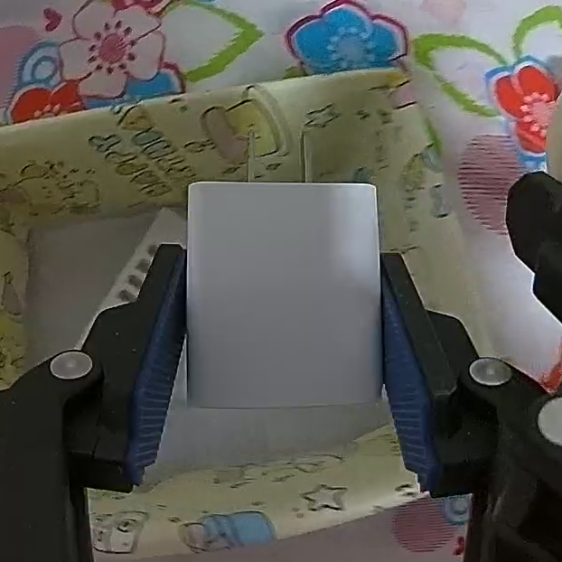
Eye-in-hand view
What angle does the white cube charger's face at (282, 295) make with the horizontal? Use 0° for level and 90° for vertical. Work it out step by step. Normal (right, down, forward): [0.03, -0.03, -1.00]
Up: [0.04, -0.20, -0.98]
Result: 10°.
